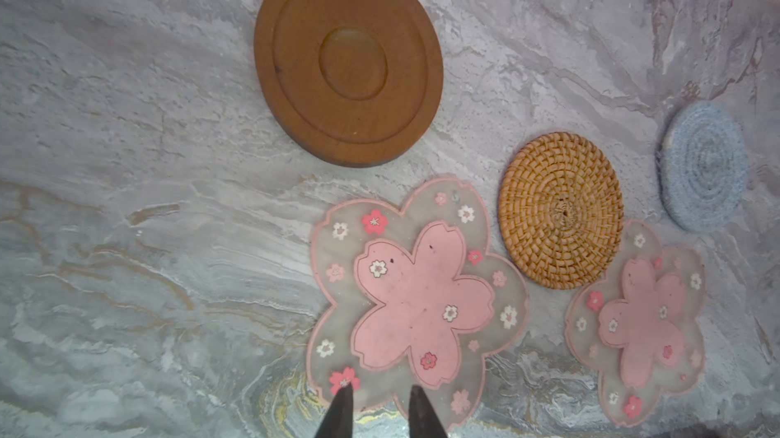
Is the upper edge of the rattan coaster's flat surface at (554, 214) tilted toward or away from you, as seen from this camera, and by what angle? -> 6° away.
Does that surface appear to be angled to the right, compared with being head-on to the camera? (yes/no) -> Yes.
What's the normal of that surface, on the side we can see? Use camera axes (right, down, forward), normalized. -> x=0.26, y=-0.08, z=-0.96
